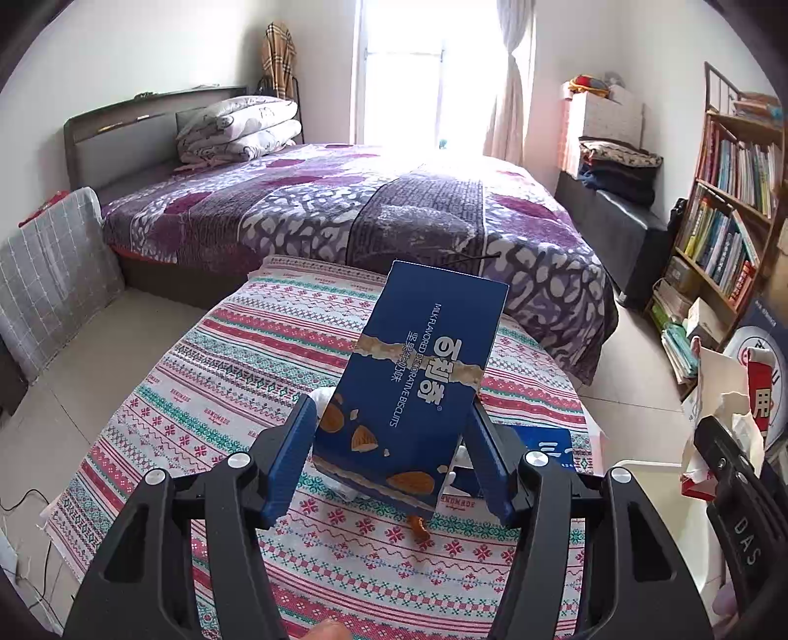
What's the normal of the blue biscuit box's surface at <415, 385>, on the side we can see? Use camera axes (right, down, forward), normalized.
(-0.22, -0.40, -0.89)
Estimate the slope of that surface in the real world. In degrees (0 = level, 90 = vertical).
31 degrees
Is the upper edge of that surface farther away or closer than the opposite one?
farther away
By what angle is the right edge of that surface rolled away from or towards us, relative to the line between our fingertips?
14 degrees towards
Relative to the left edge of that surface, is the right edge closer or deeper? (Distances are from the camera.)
closer
